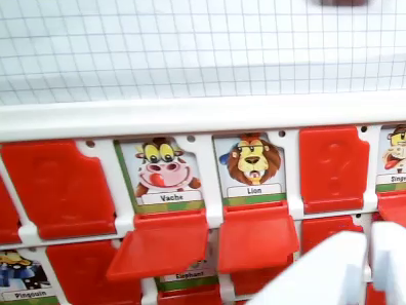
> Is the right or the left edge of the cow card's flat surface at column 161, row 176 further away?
Left.
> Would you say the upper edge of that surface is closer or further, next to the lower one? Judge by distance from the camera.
Closer.
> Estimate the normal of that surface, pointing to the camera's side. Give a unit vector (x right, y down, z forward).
[-0.09, 0.37, -0.93]
